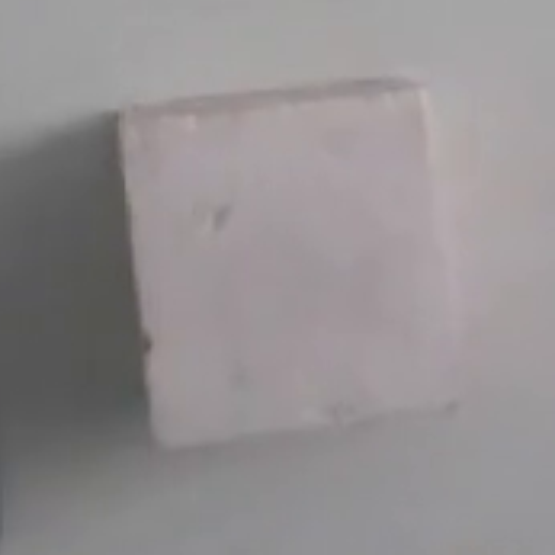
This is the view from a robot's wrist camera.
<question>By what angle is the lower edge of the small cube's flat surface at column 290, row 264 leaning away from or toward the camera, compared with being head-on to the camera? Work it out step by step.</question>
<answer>Normal (right, down, forward): x=0.07, y=0.12, z=-0.99
Result: Away by 6 degrees.</answer>
